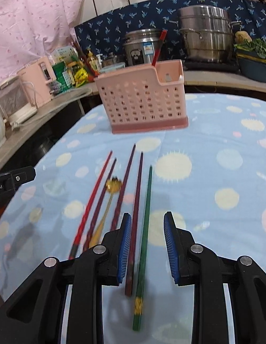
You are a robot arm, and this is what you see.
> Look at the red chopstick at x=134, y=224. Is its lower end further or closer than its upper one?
closer
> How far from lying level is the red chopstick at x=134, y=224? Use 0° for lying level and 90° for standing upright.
0°
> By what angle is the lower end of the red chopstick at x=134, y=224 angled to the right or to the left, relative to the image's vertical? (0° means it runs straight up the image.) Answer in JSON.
{"direction": "left", "degrees": 5}
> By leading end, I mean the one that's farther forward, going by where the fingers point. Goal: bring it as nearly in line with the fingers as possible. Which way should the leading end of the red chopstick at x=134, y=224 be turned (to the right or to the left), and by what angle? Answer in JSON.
{"turn": "left", "degrees": 3}
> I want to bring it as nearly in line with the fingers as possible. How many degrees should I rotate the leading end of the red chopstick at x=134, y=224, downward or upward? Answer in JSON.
{"turn": "down", "degrees": 31}
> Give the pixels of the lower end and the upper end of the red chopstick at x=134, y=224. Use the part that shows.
x=128, y=296 and x=142, y=152
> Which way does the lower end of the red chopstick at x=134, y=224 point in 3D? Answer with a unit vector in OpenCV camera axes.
[-0.10, 0.70, -0.71]
